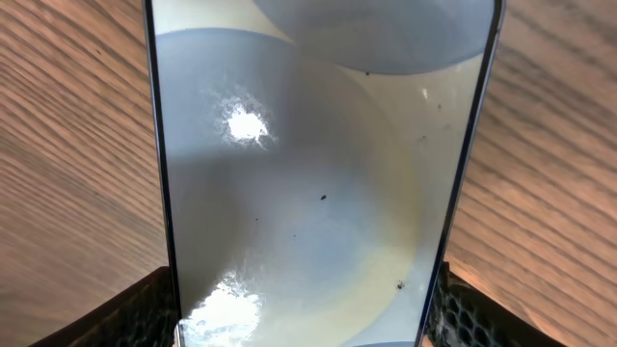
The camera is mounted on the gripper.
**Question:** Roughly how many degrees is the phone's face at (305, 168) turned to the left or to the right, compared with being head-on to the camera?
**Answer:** 0°

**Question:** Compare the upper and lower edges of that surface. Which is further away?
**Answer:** lower

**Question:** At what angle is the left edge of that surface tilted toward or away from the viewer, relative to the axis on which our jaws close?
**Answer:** 1° toward

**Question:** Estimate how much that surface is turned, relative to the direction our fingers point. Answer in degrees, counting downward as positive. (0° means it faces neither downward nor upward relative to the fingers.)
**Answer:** -9

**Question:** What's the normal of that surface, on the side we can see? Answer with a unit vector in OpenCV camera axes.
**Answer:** x=0.01, y=0.29, z=-0.96

